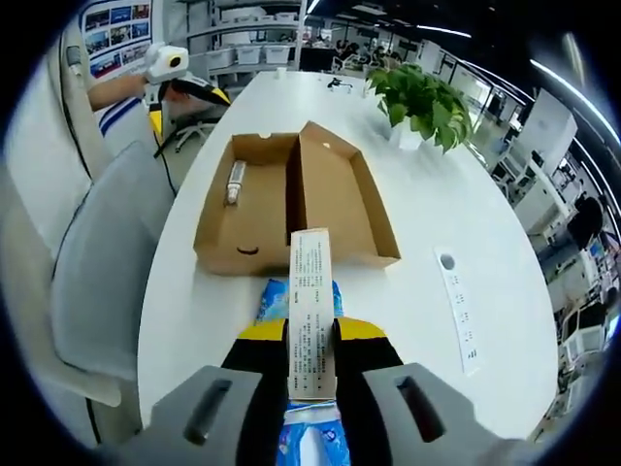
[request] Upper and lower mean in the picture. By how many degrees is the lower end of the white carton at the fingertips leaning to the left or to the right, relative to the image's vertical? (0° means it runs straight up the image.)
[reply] right by 1 degree
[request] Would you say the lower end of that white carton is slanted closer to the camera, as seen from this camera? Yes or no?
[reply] yes
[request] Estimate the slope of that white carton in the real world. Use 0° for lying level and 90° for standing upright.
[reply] 1 degree
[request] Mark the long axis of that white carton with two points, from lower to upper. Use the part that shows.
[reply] (312, 400) and (310, 228)
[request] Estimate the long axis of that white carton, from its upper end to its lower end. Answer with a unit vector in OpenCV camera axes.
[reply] x=0.01, y=0.81, z=-0.59
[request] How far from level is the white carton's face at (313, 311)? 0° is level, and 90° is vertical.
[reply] 10 degrees
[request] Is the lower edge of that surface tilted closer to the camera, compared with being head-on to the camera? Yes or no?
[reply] yes
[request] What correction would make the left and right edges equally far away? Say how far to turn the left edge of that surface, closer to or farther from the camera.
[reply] turn it closer to the camera by 4 degrees
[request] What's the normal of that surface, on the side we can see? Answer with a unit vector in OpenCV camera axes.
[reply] x=-0.08, y=-0.59, z=-0.81
